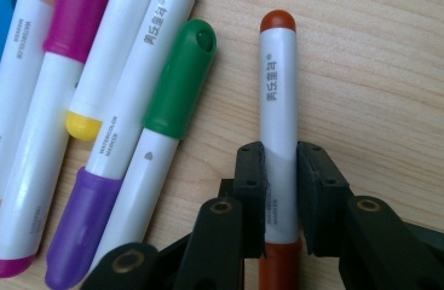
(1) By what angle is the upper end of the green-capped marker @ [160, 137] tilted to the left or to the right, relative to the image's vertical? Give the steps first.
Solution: Ends: upper [204, 21]; lower [113, 263]
Result: 21° right.
